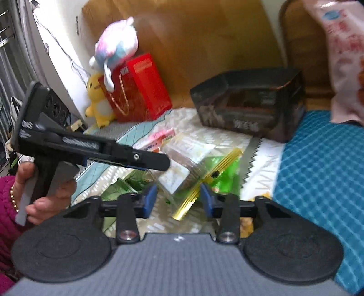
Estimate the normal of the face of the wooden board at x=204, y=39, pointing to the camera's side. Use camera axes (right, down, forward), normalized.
[-0.62, 0.65, -0.45]
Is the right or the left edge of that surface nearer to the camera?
The right edge.
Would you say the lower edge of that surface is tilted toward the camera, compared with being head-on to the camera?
No.
